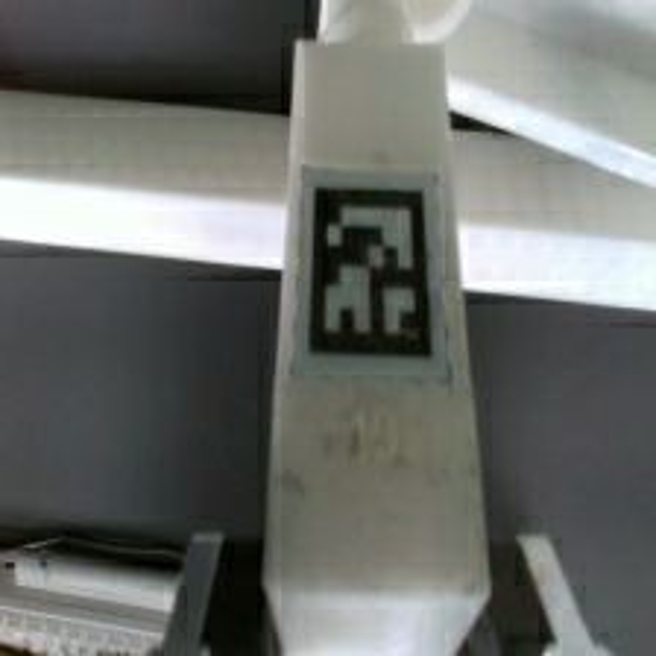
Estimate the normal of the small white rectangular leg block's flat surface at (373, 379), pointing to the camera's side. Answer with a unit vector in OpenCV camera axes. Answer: [0.02, -0.48, -0.88]
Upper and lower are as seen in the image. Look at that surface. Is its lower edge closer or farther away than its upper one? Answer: Closer
